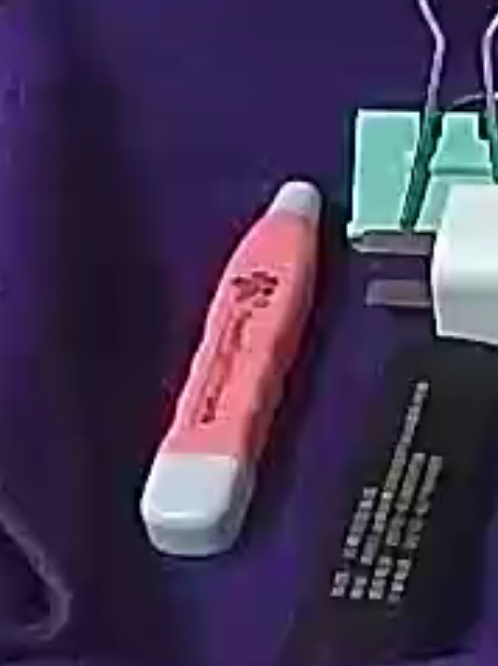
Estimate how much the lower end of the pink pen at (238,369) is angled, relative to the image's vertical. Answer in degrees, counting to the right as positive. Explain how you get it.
Ends: lower (181,560); upper (298,180)
Result: -17
